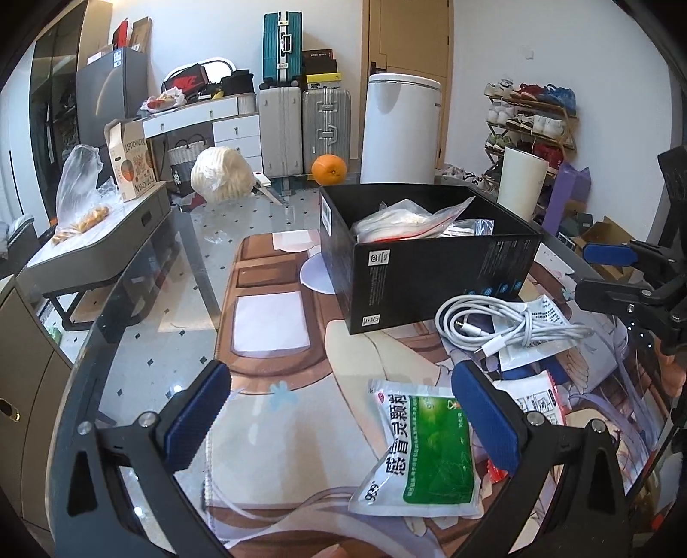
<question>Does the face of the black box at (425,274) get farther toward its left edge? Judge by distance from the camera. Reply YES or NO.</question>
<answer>NO</answer>
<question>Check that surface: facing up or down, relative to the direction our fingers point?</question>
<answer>down</answer>
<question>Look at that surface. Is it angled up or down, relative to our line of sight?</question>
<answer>down</answer>
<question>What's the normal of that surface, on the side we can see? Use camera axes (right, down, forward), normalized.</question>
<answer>[0.25, 0.58, -0.78]</answer>
